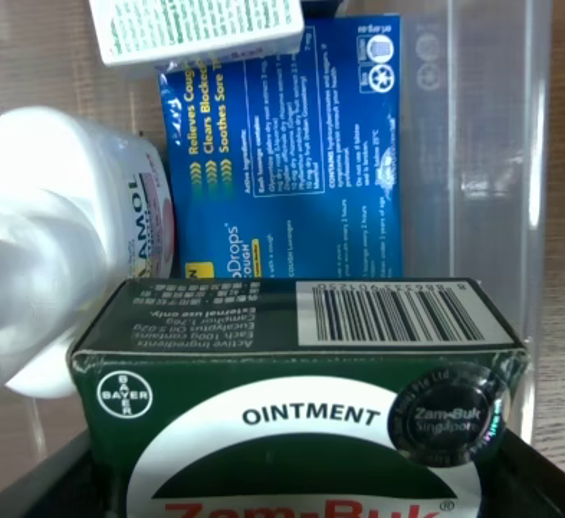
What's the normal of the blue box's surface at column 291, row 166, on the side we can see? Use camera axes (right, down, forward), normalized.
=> x=0.08, y=0.17, z=-0.98
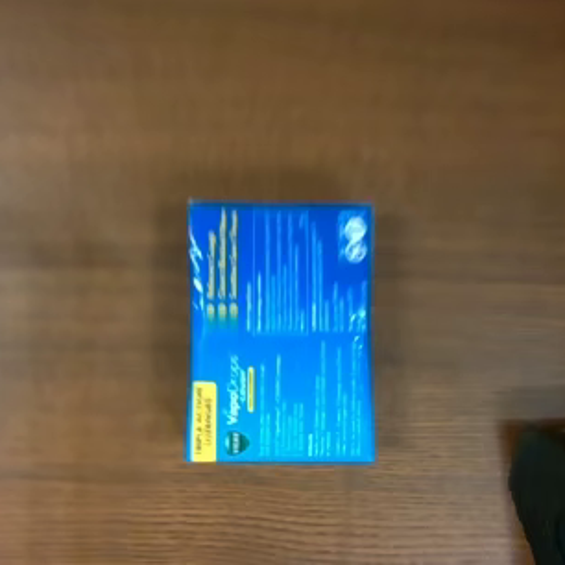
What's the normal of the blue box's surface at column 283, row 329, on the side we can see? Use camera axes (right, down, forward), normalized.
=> x=0.13, y=-0.03, z=-0.99
